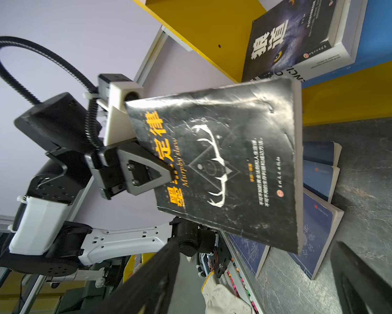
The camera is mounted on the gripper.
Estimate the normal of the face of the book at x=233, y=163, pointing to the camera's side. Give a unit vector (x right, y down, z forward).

[-0.69, 0.31, -0.65]

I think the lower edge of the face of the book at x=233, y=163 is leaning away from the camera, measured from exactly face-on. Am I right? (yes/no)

Yes.

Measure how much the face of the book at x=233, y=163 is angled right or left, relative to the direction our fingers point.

28 degrees left.

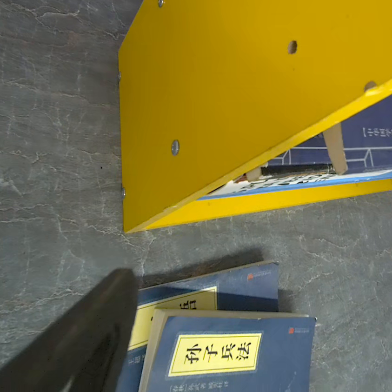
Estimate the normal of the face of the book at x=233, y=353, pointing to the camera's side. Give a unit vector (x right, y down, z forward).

[0.40, 0.08, -0.91]

